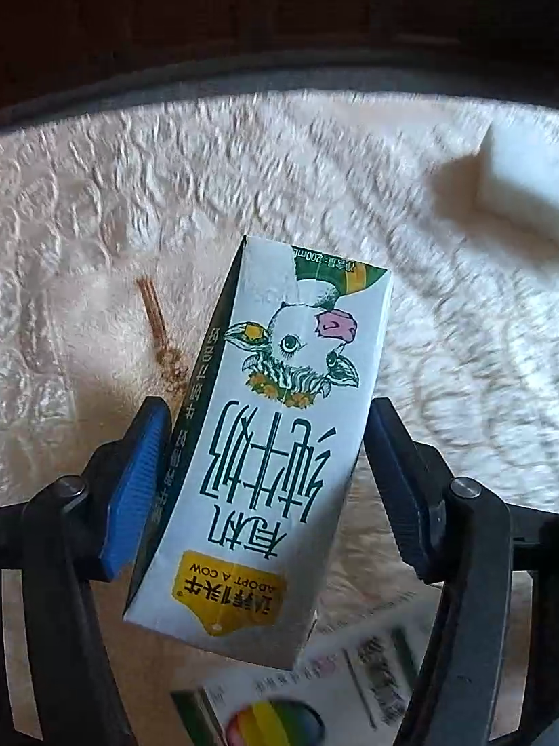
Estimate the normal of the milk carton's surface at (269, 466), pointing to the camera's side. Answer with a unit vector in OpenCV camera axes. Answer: x=0.04, y=-0.18, z=-0.98
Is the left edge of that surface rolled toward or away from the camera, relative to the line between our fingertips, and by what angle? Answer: 0 degrees.
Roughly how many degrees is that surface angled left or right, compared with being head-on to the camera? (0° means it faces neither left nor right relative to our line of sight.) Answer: Right by 1 degree.
